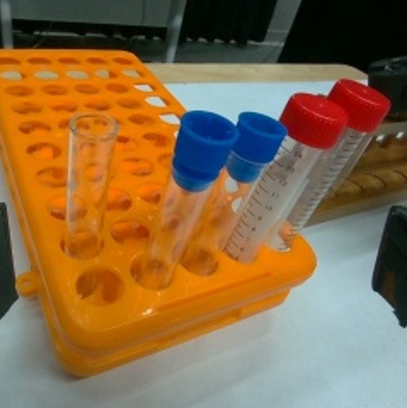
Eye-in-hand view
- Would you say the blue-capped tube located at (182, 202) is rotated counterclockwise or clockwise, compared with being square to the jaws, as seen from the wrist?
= CW
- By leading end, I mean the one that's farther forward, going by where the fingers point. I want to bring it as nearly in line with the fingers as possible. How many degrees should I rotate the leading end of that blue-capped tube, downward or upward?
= turn it up by 58°
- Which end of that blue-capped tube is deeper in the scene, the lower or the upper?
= lower
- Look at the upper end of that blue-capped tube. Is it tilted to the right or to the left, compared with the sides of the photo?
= right
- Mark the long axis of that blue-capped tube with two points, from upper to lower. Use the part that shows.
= (216, 114) and (149, 288)
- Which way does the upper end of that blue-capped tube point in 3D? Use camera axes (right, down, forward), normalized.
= x=0.29, y=-0.64, z=-0.71
